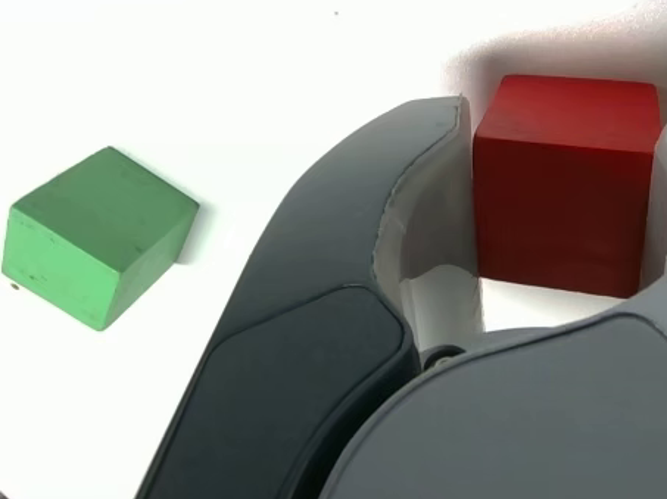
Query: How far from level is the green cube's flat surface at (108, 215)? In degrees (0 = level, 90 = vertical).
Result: 85 degrees
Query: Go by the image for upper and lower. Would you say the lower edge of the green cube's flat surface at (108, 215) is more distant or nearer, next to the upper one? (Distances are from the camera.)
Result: nearer
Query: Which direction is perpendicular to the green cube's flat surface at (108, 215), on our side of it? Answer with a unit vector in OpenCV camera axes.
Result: x=0.36, y=-0.50, z=-0.79
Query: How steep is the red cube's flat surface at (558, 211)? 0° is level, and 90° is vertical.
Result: 6 degrees
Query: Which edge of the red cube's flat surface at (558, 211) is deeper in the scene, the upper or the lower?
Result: lower
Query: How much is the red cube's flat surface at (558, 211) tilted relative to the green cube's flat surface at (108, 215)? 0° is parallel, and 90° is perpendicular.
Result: 80 degrees
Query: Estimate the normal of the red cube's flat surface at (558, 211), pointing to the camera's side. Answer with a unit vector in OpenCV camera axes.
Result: x=-0.41, y=0.53, z=-0.75
